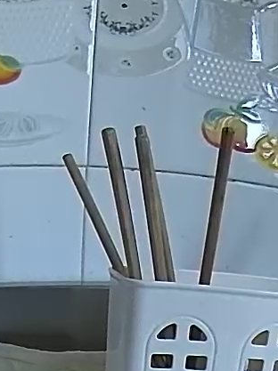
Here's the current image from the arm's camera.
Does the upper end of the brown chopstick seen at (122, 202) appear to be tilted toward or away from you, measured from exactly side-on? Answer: Toward
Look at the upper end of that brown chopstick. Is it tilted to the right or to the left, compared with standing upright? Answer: Left
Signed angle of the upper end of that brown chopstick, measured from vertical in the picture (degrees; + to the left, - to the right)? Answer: 10
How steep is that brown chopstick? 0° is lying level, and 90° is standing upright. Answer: 63 deg
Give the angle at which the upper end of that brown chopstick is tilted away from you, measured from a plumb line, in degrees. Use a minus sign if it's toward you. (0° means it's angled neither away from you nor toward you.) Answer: -25
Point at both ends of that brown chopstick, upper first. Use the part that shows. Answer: (108, 127) and (136, 278)
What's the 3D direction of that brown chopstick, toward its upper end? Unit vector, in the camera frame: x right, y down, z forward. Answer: [-0.13, -0.91, -0.39]
